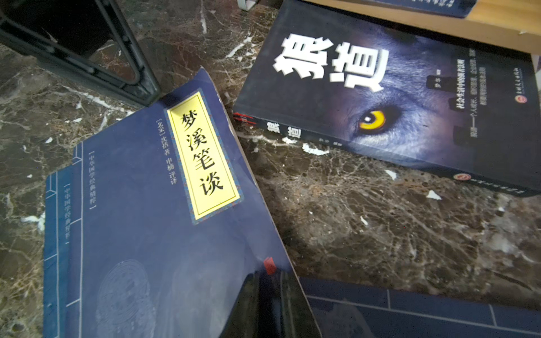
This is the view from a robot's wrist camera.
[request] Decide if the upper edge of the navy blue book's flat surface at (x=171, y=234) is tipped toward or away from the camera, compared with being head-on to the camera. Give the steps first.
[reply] Normal (right, down, forward): [-0.18, -0.39, -0.90]
Result: Away
